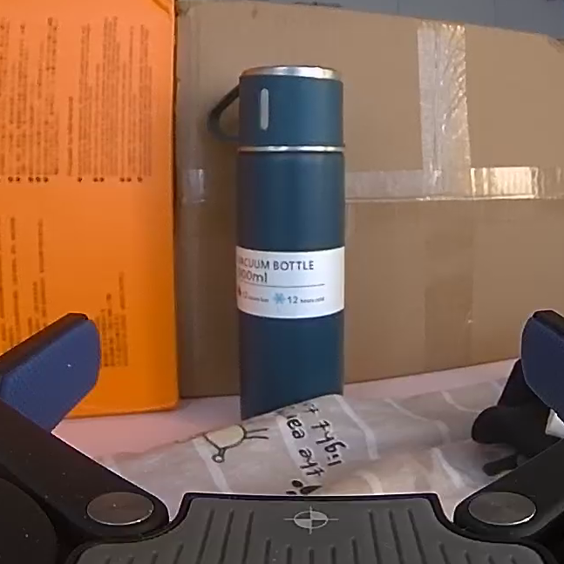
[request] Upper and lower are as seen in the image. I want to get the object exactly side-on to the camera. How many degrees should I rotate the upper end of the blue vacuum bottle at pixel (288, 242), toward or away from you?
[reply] Turn it 8° away from me
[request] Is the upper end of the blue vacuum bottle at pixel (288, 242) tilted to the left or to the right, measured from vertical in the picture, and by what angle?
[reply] 1° to the left
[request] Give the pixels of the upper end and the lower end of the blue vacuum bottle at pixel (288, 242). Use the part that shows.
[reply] (287, 66) and (291, 417)
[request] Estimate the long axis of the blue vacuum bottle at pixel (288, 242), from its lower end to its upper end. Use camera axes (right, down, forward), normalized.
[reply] (-0.01, -0.98, -0.19)
